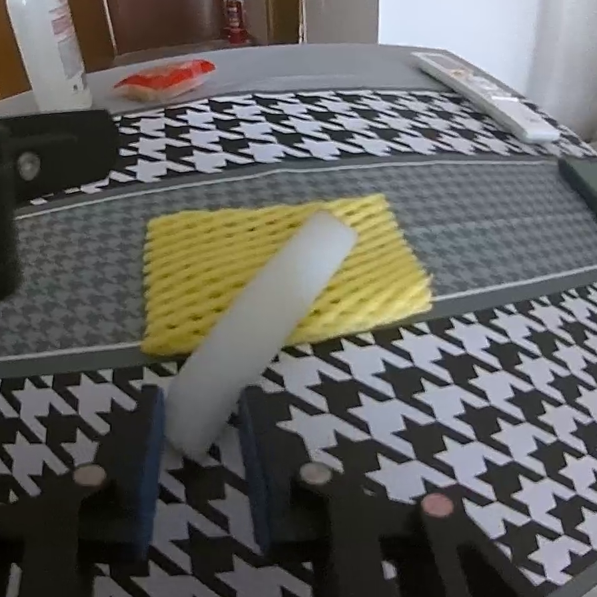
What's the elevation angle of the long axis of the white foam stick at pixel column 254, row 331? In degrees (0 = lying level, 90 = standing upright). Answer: 9 degrees.
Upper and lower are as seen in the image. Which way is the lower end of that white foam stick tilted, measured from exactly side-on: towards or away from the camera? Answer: Towards.
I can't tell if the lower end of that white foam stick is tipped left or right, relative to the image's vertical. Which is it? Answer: Left.
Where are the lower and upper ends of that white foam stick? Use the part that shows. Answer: column 167, row 441 and column 337, row 217
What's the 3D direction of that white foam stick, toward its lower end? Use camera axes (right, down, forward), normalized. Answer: [-0.52, 0.72, -0.47]
